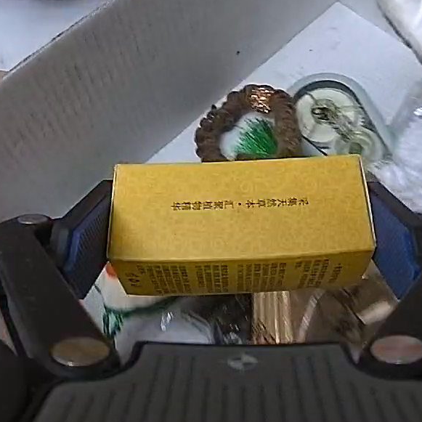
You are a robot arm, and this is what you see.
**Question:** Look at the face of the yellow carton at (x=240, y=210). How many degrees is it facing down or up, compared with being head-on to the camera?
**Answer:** 29° up.

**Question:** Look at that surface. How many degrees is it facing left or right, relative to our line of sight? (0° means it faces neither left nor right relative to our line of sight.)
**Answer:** 1° left.

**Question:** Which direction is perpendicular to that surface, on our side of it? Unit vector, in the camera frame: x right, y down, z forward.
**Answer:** (-0.05, -0.48, -0.88)

